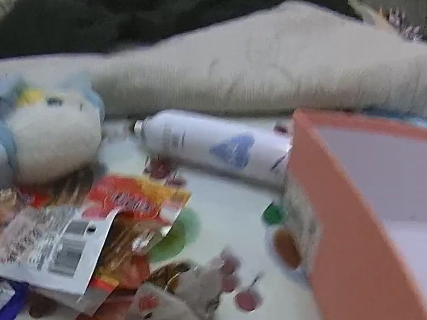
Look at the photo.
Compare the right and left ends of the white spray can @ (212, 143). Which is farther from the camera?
Left.

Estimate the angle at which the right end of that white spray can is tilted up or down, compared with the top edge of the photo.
Down by 14 degrees.

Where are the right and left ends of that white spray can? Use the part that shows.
(288, 165) and (133, 126)

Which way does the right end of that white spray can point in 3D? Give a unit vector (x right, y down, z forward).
x=0.92, y=0.23, z=-0.32

